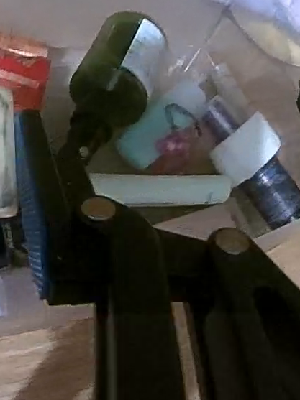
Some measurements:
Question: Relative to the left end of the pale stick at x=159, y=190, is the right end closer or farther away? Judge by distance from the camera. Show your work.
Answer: Ends: right x=232, y=191; left x=87, y=186
Axis, left to right (right, down, forward): (0.87, 0.06, 0.49)
Result: farther away

